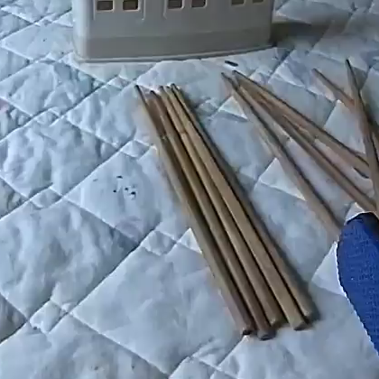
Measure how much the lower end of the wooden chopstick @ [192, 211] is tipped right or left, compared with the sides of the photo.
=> 24 degrees right
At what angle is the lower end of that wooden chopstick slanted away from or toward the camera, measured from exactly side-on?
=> 48 degrees toward the camera
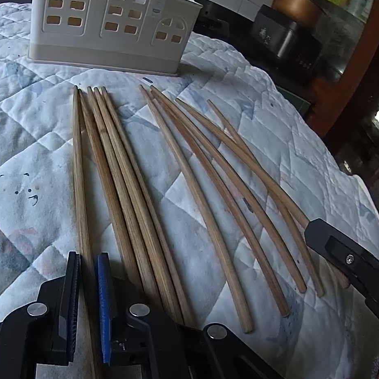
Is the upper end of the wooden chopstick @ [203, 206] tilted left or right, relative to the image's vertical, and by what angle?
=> 24 degrees left
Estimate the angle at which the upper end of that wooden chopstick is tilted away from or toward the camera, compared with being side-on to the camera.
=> 33 degrees away from the camera
